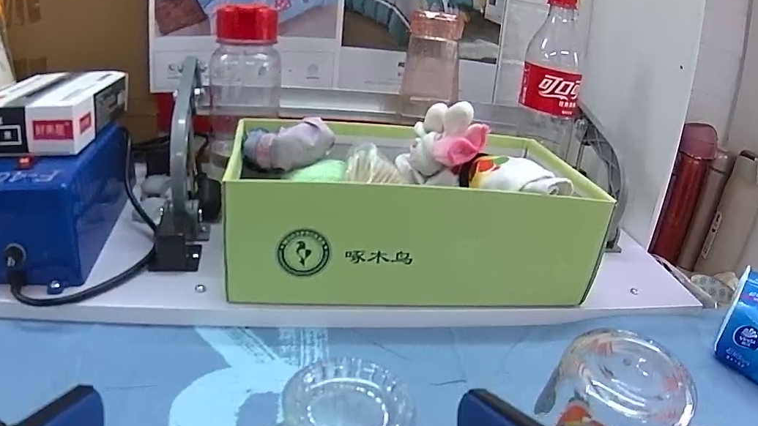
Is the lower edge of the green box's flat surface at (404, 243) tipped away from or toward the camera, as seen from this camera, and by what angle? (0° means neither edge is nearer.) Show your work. Normal (right, down, forward): (0.17, 0.40, -0.90)
Result: 27 deg away from the camera.
